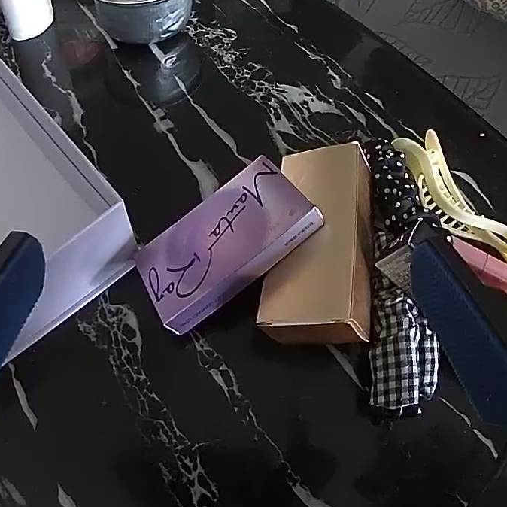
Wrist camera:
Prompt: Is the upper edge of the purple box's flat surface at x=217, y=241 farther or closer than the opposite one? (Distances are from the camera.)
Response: farther

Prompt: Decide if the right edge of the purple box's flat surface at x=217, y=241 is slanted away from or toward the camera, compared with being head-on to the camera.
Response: toward

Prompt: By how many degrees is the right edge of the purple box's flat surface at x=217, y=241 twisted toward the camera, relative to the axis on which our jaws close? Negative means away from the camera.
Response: 28

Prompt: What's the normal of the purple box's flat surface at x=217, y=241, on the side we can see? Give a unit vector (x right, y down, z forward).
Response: (-0.42, -0.44, -0.80)

